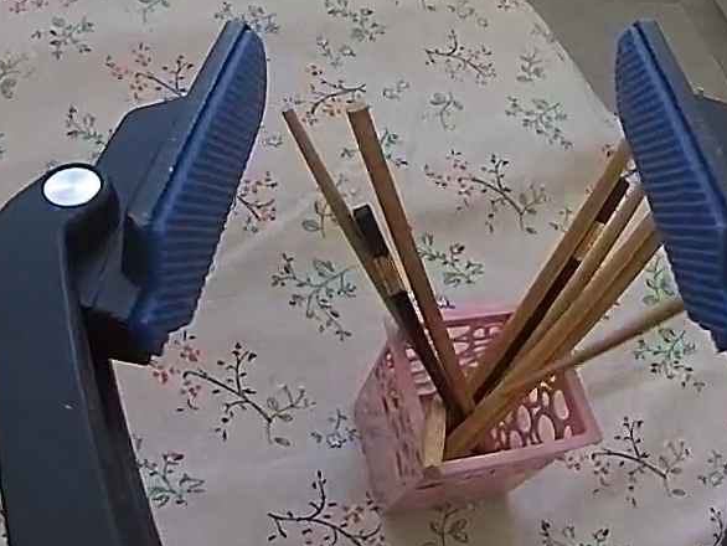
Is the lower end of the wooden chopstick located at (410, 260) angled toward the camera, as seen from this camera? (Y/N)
N

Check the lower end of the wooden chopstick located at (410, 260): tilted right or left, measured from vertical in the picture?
Right

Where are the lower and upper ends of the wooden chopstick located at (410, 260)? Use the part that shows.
(470, 414) and (355, 102)

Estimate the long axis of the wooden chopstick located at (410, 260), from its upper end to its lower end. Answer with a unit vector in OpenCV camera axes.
x=0.29, y=0.79, z=0.55

